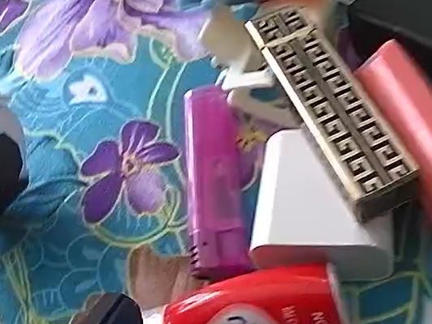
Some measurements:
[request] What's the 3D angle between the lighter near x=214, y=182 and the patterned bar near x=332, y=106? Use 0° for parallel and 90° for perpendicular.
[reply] 15 degrees
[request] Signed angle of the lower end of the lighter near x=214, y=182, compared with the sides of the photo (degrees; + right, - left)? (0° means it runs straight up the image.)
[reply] 5
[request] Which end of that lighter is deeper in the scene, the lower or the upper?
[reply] Upper
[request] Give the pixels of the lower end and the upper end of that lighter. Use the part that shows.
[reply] x=224, y=278 and x=208, y=86
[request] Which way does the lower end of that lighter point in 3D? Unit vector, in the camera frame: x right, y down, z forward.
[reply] x=0.06, y=0.80, z=-0.60
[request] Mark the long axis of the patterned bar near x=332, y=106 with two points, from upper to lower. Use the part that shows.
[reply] x=265, y=3 and x=398, y=209
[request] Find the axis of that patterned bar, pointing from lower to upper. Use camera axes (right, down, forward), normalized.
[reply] x=-0.32, y=-0.75, z=0.57
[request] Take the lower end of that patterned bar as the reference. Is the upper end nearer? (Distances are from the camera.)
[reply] Nope
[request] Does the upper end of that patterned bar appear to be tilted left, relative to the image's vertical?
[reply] Yep
